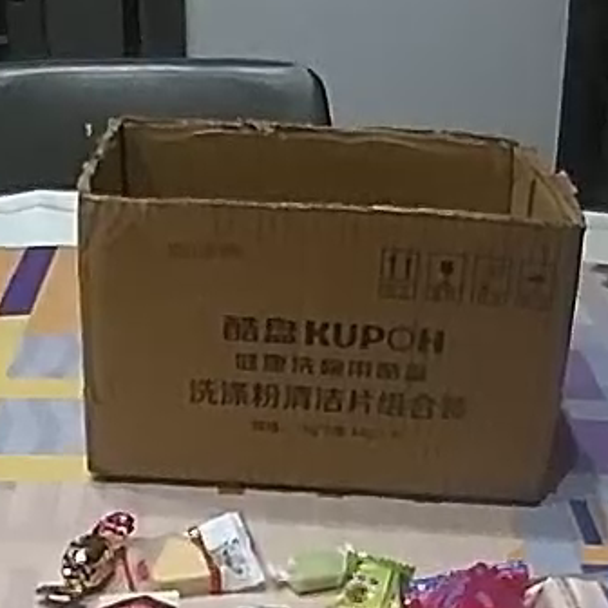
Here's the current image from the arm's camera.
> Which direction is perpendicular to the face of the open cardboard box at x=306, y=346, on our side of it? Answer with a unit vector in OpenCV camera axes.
x=0.00, y=0.42, z=-0.91
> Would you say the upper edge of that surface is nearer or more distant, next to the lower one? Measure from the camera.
Nearer.
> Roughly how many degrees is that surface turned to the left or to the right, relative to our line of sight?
0 degrees.
